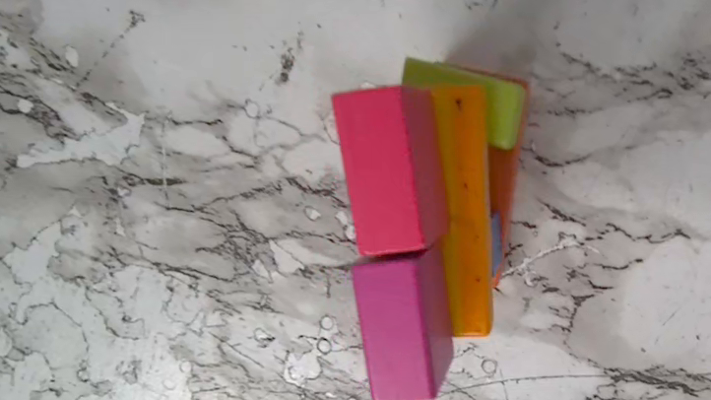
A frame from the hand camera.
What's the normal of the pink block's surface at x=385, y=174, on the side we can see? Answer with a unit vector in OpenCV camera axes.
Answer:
x=-0.30, y=0.10, z=-0.95
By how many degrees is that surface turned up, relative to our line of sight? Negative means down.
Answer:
-4
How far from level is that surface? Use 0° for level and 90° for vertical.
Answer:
1 deg
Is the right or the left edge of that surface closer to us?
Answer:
Right
